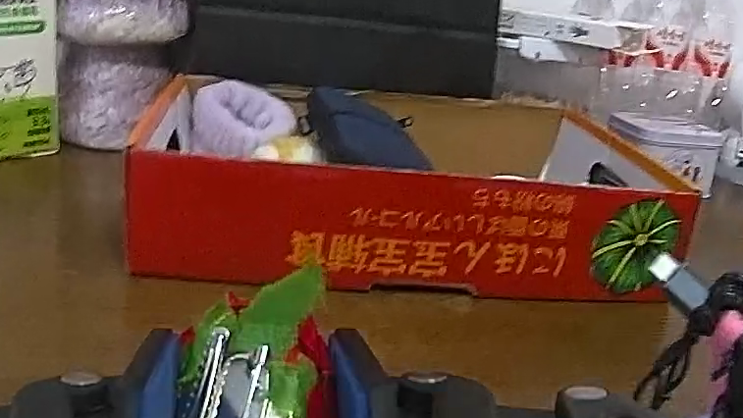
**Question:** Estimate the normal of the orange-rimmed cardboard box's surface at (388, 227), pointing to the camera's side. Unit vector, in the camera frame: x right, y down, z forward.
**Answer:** x=0.12, y=0.39, z=-0.91

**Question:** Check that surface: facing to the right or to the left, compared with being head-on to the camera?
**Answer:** Right

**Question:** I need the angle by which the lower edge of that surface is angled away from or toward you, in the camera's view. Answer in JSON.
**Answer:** {"direction": "away", "degrees": 24}

